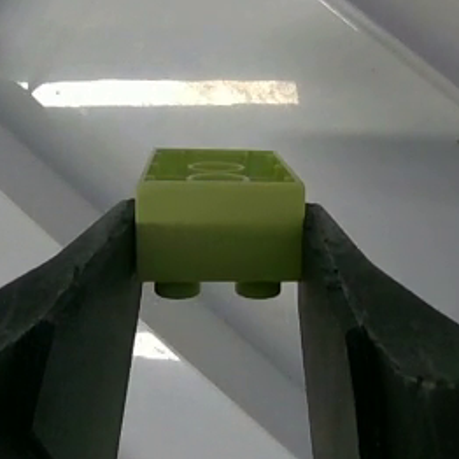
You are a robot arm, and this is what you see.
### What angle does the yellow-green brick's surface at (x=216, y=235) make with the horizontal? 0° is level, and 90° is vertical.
12 degrees

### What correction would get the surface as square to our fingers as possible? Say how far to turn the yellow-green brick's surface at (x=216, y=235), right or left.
Turn it 2 degrees right

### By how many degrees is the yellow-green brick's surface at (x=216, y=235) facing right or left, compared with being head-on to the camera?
5 degrees left

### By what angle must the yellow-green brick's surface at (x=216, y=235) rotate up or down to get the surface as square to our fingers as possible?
Turn it 41 degrees down

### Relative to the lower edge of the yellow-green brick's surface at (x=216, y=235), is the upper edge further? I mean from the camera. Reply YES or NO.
NO

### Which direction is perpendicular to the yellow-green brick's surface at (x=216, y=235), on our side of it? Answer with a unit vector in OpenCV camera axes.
x=-0.06, y=0.29, z=-0.96

